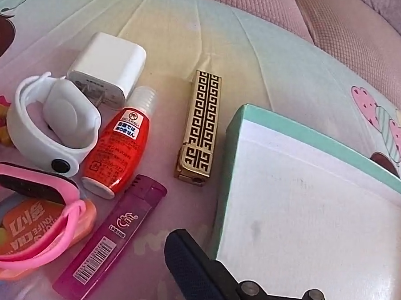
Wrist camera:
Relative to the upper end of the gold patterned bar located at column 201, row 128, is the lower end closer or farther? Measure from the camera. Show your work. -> Ends: lower column 190, row 183; upper column 208, row 71
Axis, upper to lower (right, down, forward): (-0.16, 0.84, -0.52)
Result: Closer.
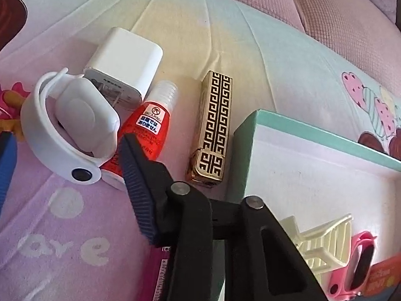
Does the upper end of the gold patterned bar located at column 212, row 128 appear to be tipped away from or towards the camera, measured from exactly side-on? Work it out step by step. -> Ends: upper column 218, row 71; lower column 201, row 185
Axis, lower to upper (right, down, forward): (0.15, -0.88, 0.45)
Result: Away from the camera.
